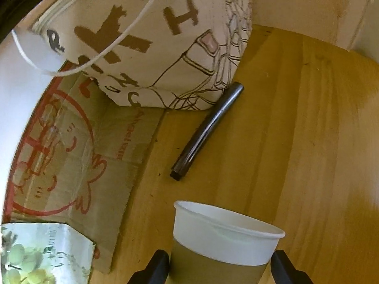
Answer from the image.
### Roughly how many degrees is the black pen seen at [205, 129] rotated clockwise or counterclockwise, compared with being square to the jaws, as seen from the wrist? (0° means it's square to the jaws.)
CW by 31 degrees

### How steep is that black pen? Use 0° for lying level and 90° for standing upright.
1 degree

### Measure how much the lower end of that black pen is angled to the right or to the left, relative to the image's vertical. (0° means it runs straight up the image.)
left by 34 degrees

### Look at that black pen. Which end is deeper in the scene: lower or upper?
upper

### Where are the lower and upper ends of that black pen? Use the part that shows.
[173, 178] and [239, 82]

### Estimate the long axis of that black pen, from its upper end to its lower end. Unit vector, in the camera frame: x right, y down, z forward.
[-0.53, 0.82, -0.21]

